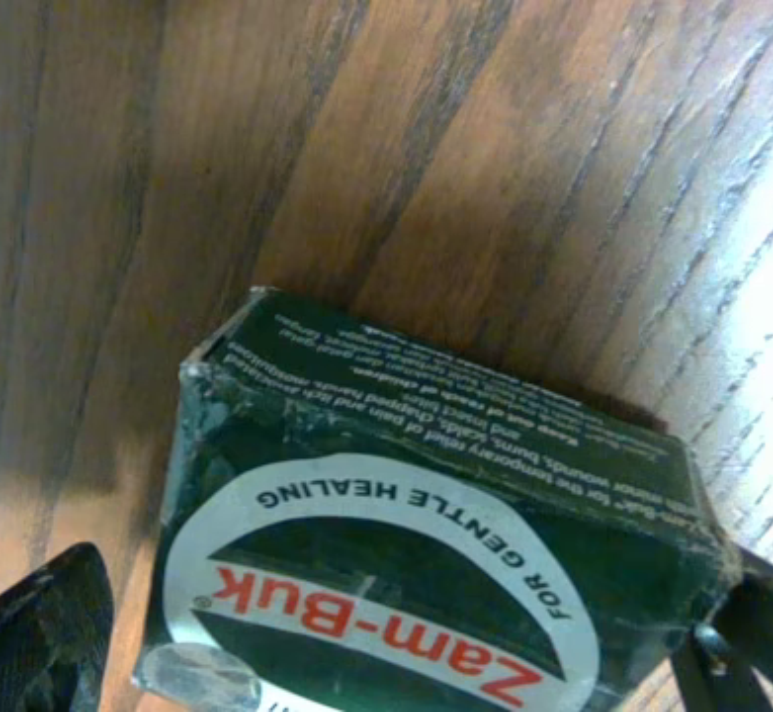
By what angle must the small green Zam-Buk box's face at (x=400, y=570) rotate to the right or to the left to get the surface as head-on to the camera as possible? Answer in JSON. {"turn": "right", "degrees": 11}
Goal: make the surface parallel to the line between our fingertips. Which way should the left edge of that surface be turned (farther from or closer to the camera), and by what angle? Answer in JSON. {"turn": "closer", "degrees": 10}
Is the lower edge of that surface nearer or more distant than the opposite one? more distant
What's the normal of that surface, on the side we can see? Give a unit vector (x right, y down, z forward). [-0.15, 0.38, -0.91]
